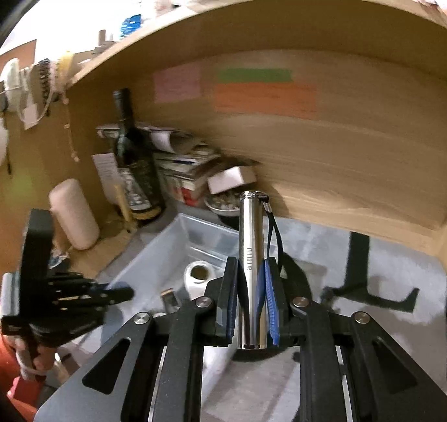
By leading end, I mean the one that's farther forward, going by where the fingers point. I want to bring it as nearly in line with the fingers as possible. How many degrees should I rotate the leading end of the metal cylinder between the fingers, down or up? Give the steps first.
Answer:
Ends: upper <252, 191>; lower <252, 349>
Axis, lower to upper (right, down, forward): x=0.07, y=-0.84, z=0.54
Fingers: x=0.12, y=-0.24, z=0.96
Result: turn it down by 43 degrees
